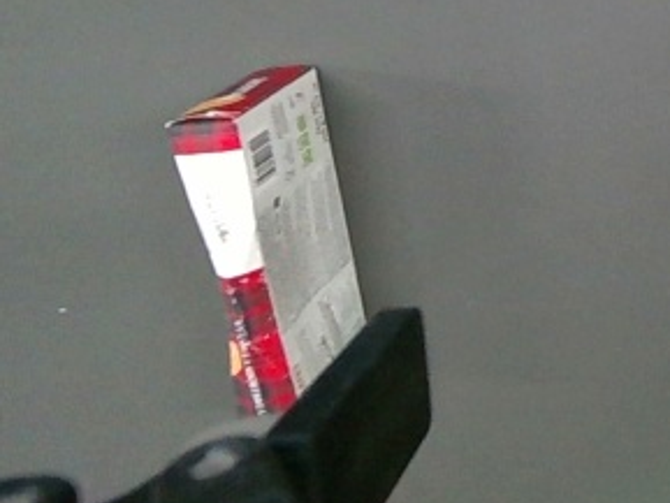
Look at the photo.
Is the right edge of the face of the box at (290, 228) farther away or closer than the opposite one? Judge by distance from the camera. farther away
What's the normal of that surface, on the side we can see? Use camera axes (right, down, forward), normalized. x=0.90, y=0.00, z=-0.44
